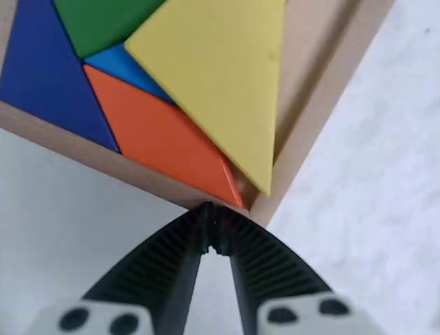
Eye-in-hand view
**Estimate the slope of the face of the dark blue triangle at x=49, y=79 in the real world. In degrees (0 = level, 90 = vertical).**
3°.

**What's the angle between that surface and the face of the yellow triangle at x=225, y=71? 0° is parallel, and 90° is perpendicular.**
6°.

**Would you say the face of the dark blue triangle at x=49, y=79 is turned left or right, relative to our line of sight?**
Left.

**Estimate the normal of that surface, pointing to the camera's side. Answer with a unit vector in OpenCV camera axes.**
x=-0.10, y=0.28, z=-0.95

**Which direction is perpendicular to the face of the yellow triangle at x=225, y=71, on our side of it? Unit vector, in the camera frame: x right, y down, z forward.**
x=0.00, y=0.24, z=-0.97

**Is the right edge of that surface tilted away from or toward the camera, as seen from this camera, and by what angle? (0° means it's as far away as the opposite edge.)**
Away from the camera by 1°.

